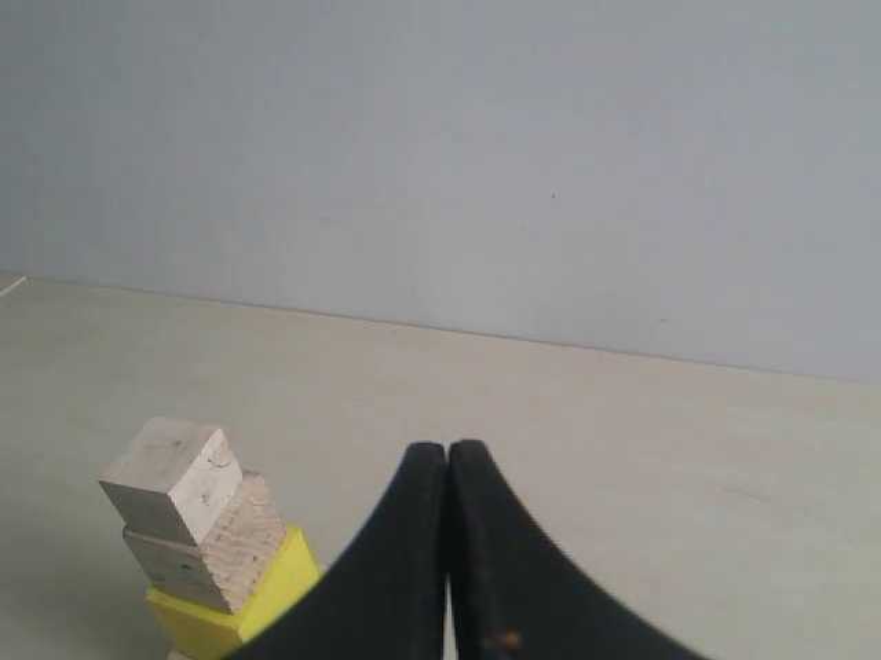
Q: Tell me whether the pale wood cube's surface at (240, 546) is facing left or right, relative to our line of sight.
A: Right.
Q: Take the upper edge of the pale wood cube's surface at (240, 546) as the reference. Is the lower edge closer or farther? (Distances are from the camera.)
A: Farther.
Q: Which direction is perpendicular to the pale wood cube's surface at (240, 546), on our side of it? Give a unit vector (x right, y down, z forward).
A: x=0.88, y=0.15, z=-0.44
